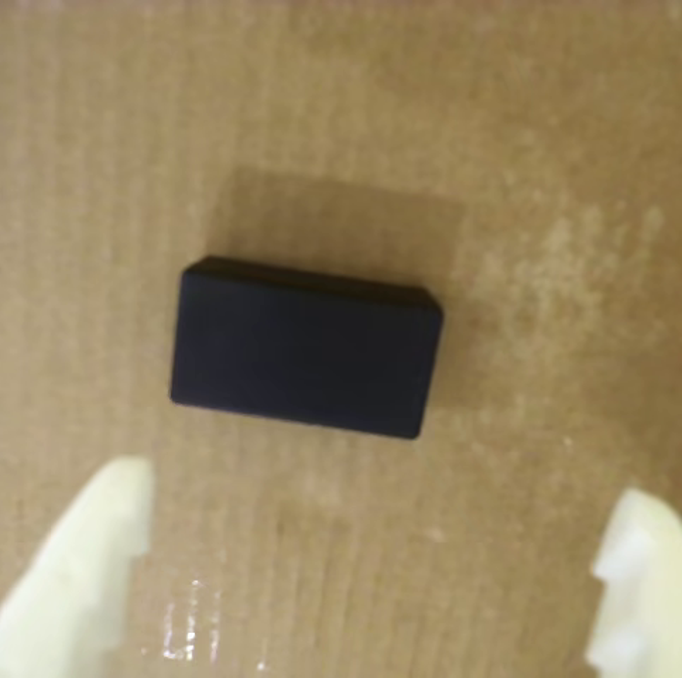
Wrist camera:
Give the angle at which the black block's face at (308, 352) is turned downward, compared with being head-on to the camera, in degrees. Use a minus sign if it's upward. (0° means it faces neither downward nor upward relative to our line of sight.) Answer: 17
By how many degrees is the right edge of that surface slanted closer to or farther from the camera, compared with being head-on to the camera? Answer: 0°
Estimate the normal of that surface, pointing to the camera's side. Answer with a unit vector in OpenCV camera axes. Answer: (0.03, 0.28, -0.96)
